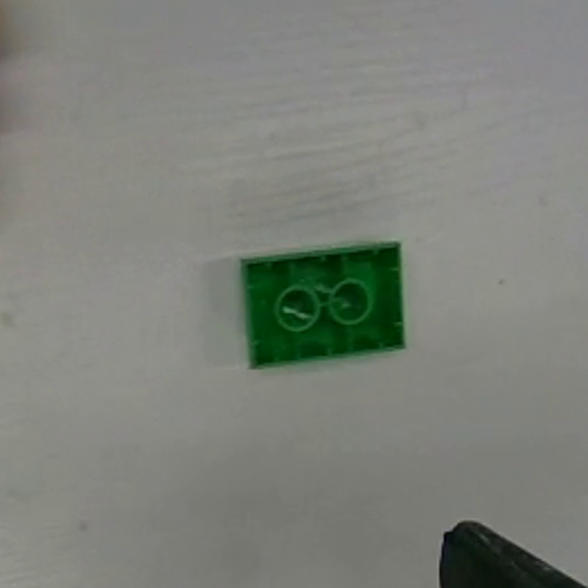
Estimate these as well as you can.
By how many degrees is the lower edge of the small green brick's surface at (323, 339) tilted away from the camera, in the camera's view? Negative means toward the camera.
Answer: 5
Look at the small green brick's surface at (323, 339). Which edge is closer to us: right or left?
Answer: Left
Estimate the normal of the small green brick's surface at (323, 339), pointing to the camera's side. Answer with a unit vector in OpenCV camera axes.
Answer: x=0.22, y=0.04, z=-0.98
